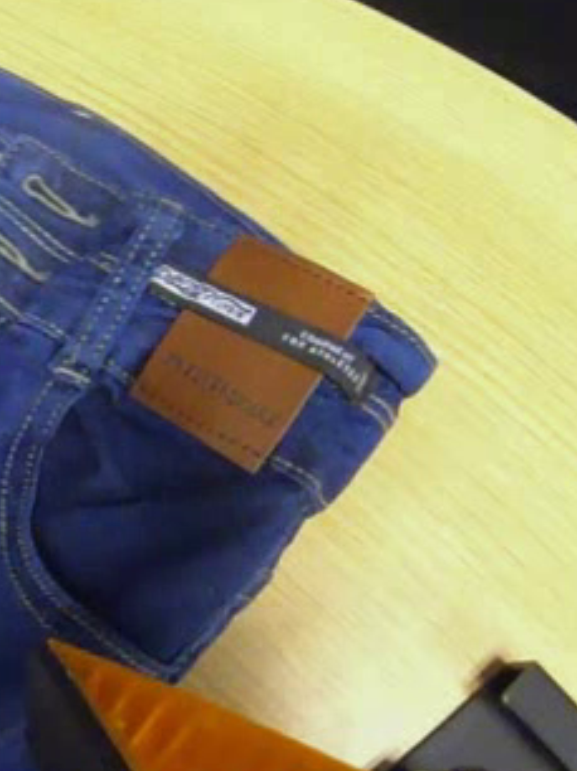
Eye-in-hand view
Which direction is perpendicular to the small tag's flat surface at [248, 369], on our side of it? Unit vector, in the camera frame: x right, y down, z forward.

(-0.14, -0.27, -0.95)

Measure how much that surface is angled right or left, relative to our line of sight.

left by 11 degrees

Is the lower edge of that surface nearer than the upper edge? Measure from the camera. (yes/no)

yes

